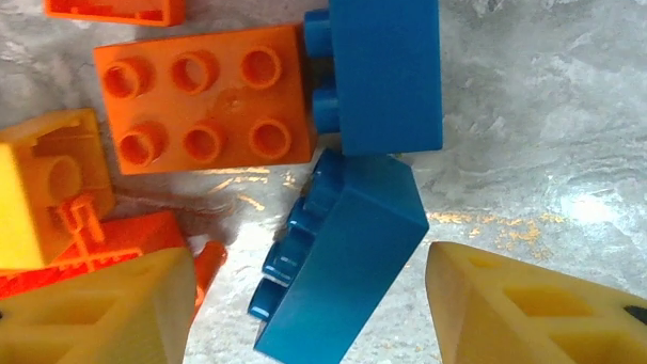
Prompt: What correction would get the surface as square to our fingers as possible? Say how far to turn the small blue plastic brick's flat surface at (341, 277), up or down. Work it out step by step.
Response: Normal (right, down, forward): [-0.08, 0.48, -0.87]
Fingers: [-0.04, -0.58, 0.82]
Result: turn it down by 7°

